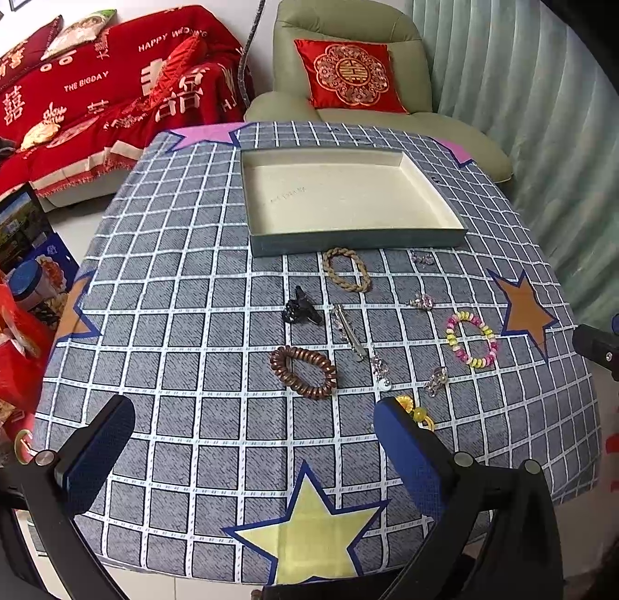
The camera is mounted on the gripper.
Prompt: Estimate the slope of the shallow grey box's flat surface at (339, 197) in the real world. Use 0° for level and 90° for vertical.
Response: 0 degrees

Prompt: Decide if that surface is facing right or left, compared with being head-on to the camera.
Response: Right

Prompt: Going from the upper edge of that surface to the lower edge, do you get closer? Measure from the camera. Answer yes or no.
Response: Yes

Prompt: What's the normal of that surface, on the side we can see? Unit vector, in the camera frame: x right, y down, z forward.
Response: [0.10, -0.56, -0.82]

